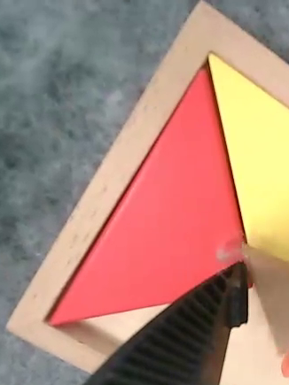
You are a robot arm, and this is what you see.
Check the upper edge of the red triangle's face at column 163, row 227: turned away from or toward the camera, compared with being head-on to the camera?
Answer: Toward
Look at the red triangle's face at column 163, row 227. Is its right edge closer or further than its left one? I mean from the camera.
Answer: Closer
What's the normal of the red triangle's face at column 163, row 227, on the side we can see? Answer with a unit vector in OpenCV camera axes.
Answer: [-0.27, 0.22, -0.94]
